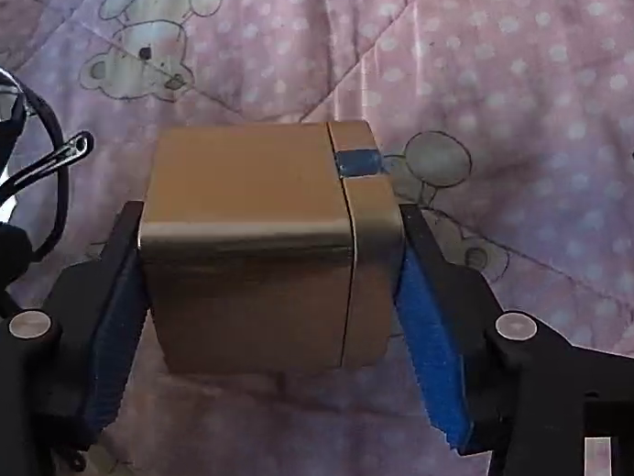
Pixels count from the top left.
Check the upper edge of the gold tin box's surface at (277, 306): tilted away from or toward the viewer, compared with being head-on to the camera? Toward.
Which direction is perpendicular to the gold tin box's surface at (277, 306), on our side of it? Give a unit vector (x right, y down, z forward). [0.10, 0.64, -0.76]
